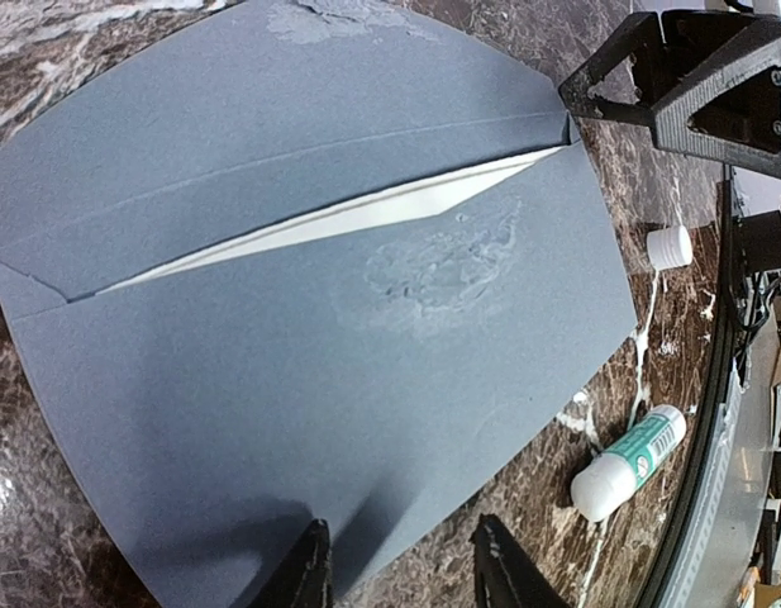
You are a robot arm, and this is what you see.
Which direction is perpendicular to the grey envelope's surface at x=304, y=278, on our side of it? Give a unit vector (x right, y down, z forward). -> [0.53, -0.13, -0.84]
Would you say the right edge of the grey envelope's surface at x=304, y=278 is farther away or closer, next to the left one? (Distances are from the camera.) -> Farther away.
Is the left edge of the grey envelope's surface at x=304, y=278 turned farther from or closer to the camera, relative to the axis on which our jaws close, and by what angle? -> 33° closer to the camera.
